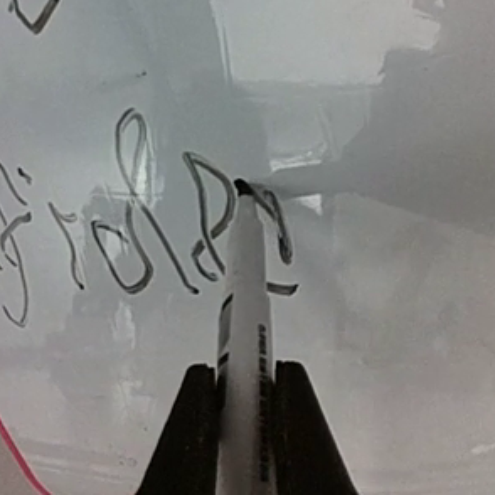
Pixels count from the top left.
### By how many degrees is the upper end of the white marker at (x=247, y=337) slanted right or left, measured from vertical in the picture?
1 deg right

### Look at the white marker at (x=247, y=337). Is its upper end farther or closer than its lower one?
farther

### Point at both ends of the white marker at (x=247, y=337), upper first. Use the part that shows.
(x=248, y=181) and (x=246, y=494)

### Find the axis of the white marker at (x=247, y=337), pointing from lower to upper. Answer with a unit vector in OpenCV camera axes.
[0.01, -0.66, 0.75]

